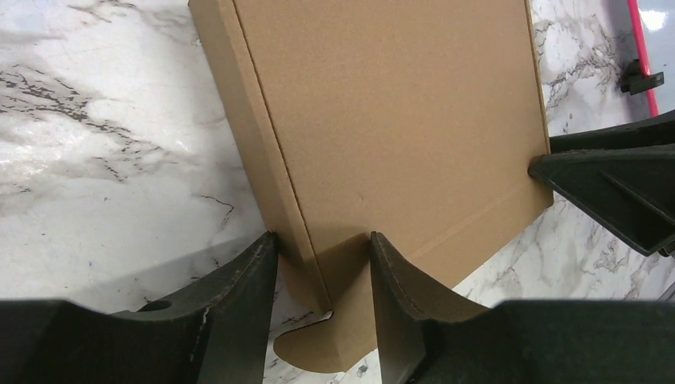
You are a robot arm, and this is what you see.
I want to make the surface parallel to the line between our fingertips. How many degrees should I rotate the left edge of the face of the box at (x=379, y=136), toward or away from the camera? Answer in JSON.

{"turn": "away", "degrees": 34}

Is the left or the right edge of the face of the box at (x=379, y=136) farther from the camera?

Right.

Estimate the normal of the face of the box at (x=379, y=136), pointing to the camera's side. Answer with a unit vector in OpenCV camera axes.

(0.56, 0.04, -0.83)

